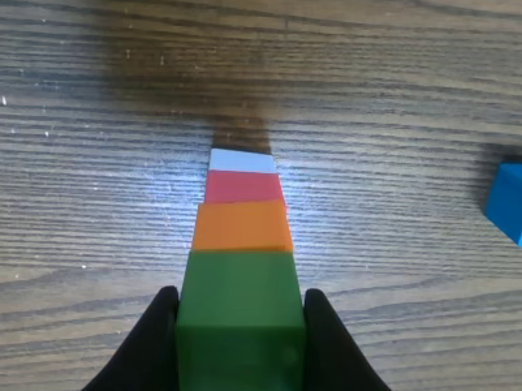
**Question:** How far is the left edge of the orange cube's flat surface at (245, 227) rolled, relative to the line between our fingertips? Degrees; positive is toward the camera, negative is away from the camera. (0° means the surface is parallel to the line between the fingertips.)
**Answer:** -1

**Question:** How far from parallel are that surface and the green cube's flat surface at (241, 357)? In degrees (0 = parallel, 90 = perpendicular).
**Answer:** 77°.

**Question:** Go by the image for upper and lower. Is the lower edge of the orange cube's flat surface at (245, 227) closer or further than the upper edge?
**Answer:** Closer.

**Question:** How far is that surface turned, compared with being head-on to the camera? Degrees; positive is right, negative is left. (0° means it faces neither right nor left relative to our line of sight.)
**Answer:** 2

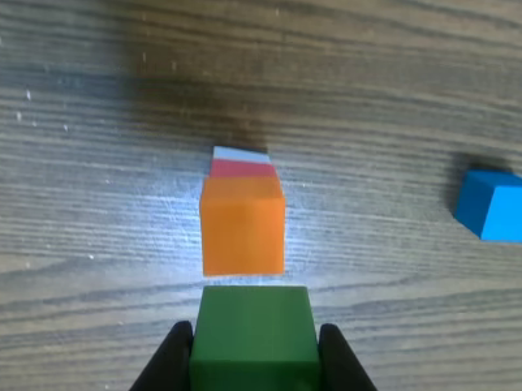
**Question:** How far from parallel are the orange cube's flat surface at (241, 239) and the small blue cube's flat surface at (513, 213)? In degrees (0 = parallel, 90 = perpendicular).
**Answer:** 4°.

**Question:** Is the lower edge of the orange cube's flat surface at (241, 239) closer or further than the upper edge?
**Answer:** Further.

